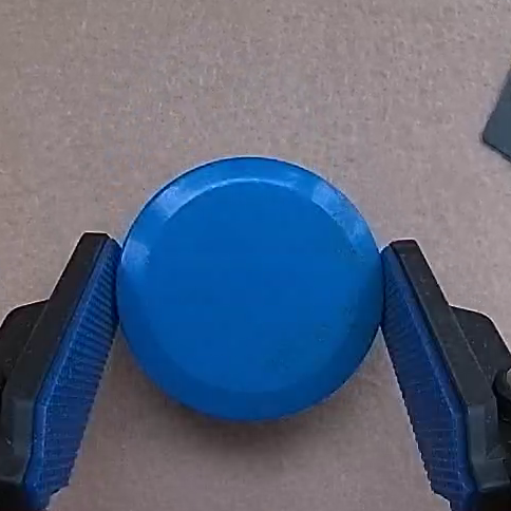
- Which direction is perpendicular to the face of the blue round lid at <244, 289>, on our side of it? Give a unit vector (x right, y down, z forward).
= [0.08, -0.08, -0.99]
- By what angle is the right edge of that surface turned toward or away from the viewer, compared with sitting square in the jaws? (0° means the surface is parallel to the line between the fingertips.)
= Away by 4°
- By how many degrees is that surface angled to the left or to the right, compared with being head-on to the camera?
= Right by 4°
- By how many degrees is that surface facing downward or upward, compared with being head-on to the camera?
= Up by 1°
